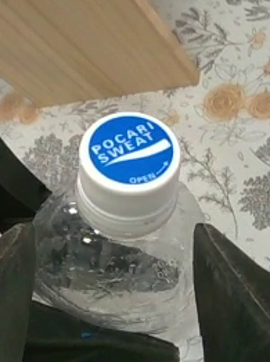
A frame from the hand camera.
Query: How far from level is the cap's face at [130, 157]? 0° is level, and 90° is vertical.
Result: 31°
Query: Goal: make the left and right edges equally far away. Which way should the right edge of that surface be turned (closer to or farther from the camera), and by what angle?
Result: turn it closer to the camera by 2°
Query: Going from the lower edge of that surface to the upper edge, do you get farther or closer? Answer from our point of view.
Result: farther
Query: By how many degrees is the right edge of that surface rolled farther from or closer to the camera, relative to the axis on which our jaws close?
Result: farther from the camera by 1°
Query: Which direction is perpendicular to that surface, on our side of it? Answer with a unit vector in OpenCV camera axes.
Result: (0.04, -0.49, -0.87)
